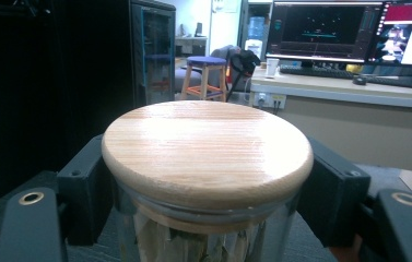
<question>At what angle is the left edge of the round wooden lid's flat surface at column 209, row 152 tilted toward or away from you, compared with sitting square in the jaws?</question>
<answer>Toward by 1°.</answer>
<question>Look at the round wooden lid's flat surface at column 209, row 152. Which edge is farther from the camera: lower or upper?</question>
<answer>Upper.</answer>
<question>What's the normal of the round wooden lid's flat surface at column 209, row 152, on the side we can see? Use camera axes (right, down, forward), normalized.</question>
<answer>(0.07, -0.89, -0.46)</answer>
